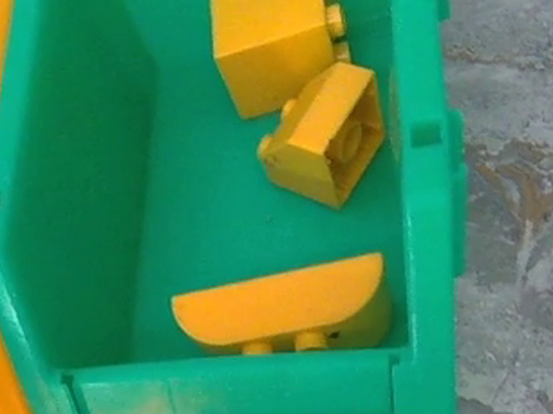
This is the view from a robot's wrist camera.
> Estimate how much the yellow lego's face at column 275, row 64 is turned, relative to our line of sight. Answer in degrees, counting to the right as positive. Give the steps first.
Normal (right, down, forward): x=0.03, y=0.81, z=-0.58
Result: 2
